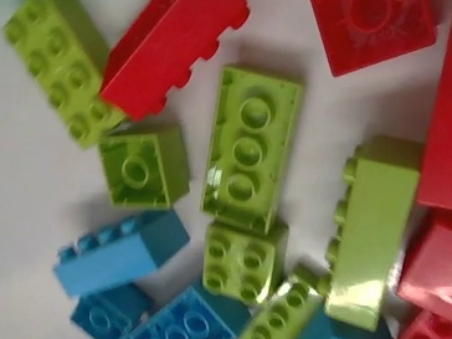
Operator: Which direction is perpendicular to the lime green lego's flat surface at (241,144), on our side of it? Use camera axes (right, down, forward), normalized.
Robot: x=-0.37, y=0.31, z=-0.87
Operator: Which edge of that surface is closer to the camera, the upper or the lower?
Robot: The upper edge
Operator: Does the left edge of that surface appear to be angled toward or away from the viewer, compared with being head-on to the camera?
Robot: Away from the viewer
